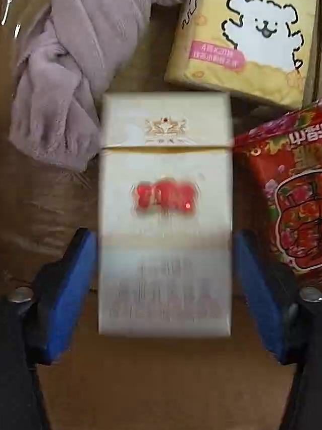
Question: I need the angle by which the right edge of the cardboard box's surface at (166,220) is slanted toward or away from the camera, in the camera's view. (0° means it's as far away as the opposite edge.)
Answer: Toward by 2°.

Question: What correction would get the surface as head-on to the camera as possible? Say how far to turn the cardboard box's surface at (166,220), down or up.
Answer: Turn it up by 3°.

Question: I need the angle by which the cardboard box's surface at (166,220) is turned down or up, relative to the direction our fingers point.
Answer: Up by 25°.

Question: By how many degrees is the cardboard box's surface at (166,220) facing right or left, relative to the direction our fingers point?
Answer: Left by 3°.

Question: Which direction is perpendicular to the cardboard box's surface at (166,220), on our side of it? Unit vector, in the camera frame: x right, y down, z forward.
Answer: (-0.05, 0.03, -1.00)

